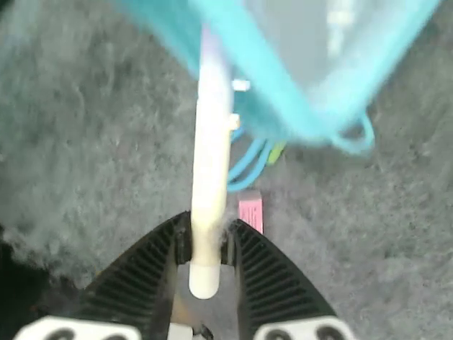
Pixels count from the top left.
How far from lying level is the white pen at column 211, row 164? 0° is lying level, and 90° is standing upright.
7 degrees.

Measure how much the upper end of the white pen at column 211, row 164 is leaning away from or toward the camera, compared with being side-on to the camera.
17 degrees toward the camera.

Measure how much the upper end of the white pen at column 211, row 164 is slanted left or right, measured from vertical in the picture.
3 degrees right.

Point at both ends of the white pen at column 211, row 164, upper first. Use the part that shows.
column 218, row 27 and column 203, row 298

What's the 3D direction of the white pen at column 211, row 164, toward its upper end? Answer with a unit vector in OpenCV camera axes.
x=0.07, y=-0.96, z=-0.26

